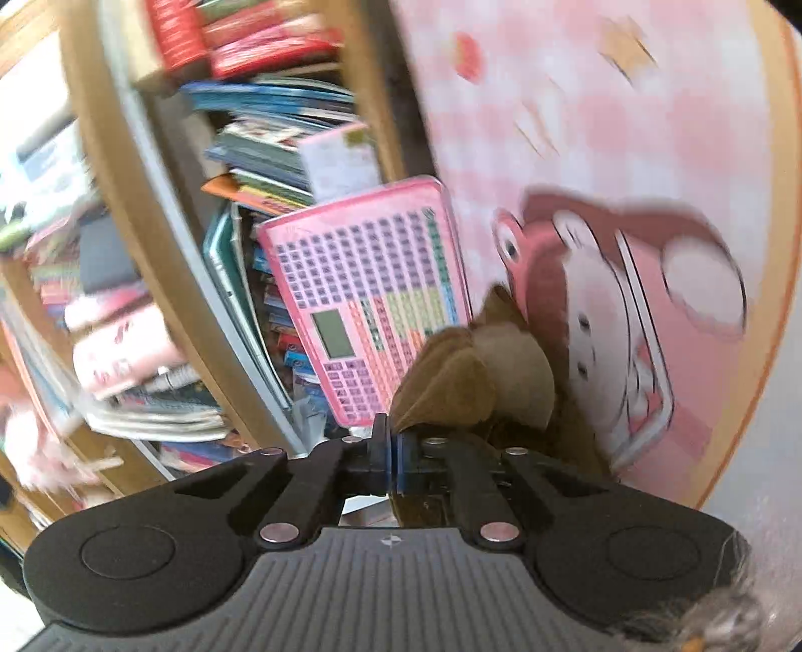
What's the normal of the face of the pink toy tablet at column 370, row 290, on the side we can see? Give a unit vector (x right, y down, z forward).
(-0.17, 0.51, -0.84)
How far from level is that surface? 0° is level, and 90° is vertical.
64°.
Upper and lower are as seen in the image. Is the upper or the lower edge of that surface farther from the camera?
The lower edge.
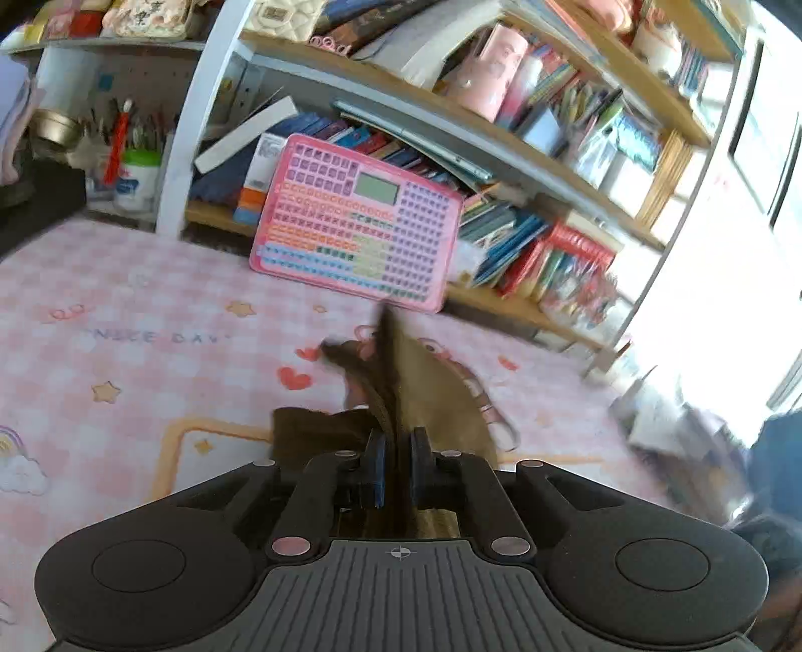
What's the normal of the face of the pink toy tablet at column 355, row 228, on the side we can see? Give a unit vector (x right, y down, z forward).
(0.41, 0.11, -0.91)
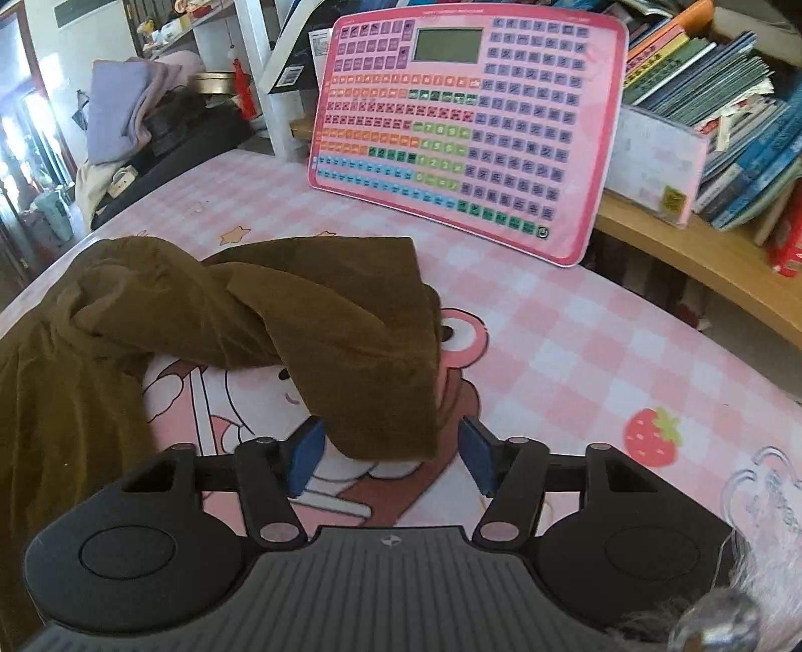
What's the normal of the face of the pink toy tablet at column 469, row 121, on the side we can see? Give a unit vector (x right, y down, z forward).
(-0.60, 0.25, -0.76)
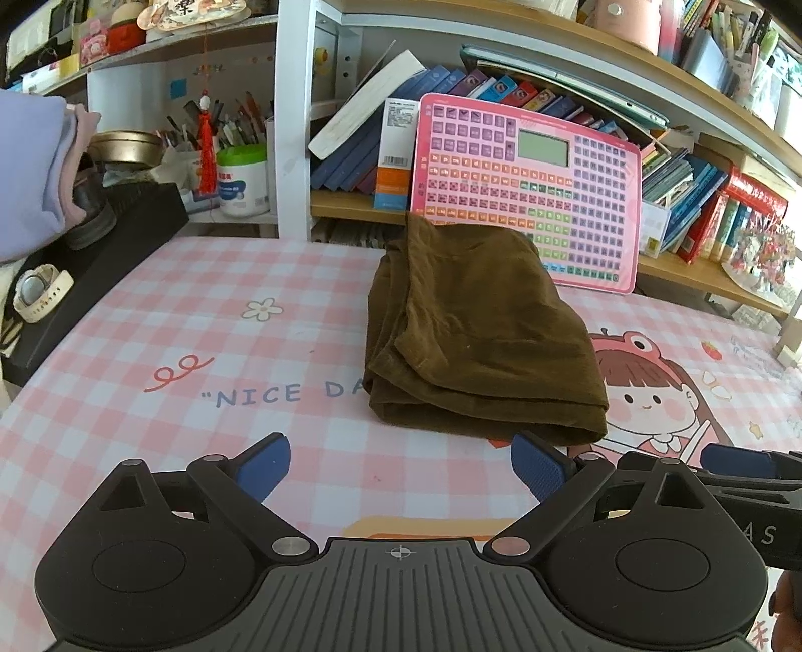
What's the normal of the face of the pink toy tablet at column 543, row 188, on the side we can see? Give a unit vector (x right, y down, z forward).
(0.06, 0.19, -0.98)
